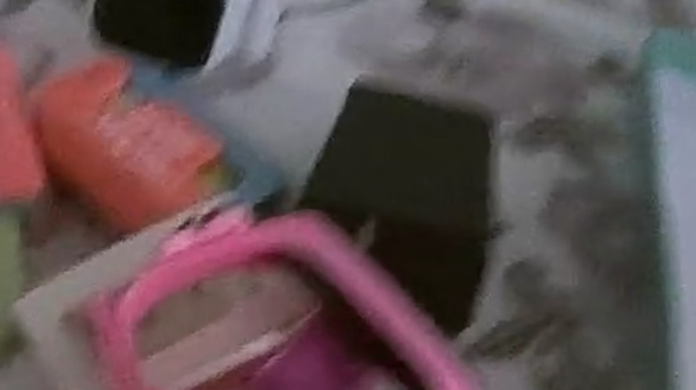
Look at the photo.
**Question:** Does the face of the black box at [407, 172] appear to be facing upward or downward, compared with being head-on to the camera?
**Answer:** up

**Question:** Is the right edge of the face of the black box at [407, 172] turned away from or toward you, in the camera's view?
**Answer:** away

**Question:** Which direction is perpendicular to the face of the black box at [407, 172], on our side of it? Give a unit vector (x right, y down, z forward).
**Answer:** [0.09, -0.75, -0.66]

